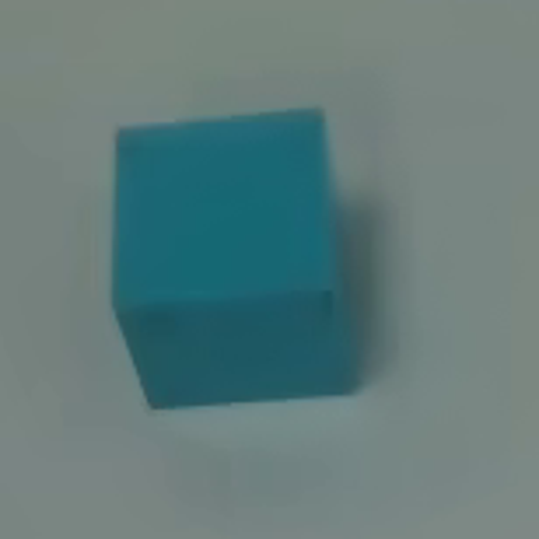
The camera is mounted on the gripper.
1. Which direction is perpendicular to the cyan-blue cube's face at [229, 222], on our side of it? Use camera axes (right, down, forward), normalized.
[-0.07, -0.54, -0.84]
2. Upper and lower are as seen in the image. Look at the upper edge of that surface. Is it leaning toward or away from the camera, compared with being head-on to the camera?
Away.
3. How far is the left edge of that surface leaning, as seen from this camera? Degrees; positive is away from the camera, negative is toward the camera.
6
